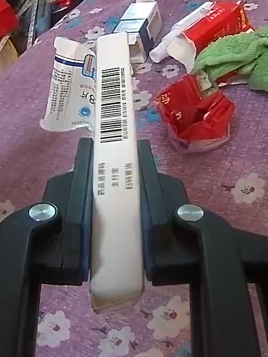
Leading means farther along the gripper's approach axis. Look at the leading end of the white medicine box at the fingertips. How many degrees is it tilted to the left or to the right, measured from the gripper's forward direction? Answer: to the left by 1 degree
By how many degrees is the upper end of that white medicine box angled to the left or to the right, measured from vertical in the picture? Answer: to the left by 1 degree
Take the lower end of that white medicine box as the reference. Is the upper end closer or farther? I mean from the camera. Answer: farther
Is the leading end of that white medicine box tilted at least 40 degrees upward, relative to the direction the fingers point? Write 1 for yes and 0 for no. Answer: 0
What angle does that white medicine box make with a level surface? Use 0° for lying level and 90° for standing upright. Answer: 8 degrees
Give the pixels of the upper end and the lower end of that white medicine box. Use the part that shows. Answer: (111,32) and (117,310)
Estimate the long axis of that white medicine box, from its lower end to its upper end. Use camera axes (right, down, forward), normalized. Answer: x=-0.05, y=-0.90, z=0.44
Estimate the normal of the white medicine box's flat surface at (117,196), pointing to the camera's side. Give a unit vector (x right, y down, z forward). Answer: x=0.06, y=-0.44, z=-0.89
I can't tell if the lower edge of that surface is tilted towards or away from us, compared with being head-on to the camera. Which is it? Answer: towards us
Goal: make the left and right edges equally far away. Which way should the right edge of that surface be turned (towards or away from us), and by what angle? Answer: turn it towards us by 1 degree
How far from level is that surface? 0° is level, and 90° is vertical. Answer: 18 degrees
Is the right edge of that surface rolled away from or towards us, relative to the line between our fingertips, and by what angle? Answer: 0 degrees
